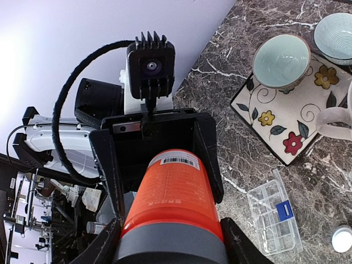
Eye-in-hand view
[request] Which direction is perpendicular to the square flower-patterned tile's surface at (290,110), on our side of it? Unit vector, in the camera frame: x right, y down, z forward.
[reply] (-0.75, -0.31, -0.59)
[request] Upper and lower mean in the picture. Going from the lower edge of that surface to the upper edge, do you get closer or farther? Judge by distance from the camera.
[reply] Farther
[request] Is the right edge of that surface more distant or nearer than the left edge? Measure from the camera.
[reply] Nearer
